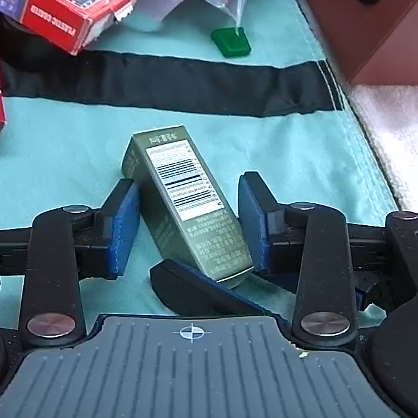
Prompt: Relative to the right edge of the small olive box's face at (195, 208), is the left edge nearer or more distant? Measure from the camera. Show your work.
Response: Normal (right, down, forward): (0.28, -0.39, -0.88)
Result: nearer

